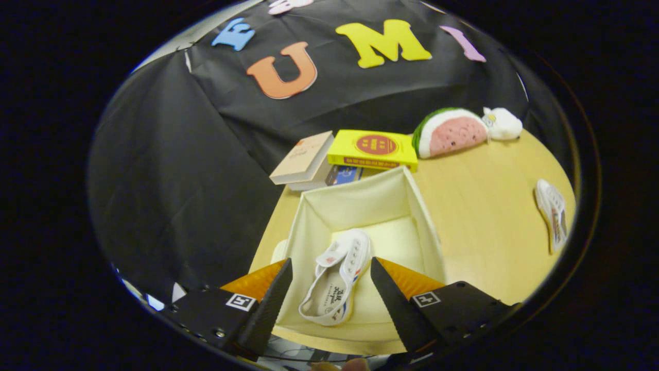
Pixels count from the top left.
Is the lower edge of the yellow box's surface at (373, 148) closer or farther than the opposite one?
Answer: closer
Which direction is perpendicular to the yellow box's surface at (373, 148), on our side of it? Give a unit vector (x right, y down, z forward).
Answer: (-0.14, -0.60, -0.79)
